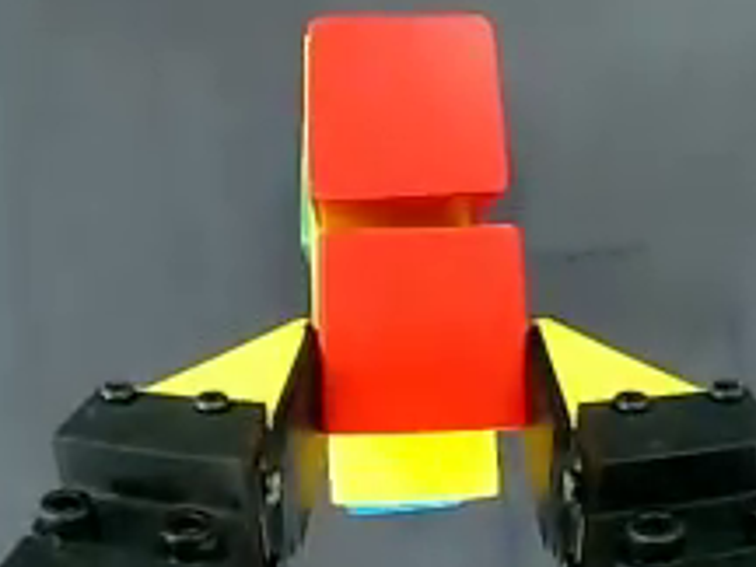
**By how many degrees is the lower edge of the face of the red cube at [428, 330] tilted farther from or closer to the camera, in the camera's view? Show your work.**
Normal (right, down, forward): [-0.05, -0.08, -1.00]
Result: Closer by 1 degree

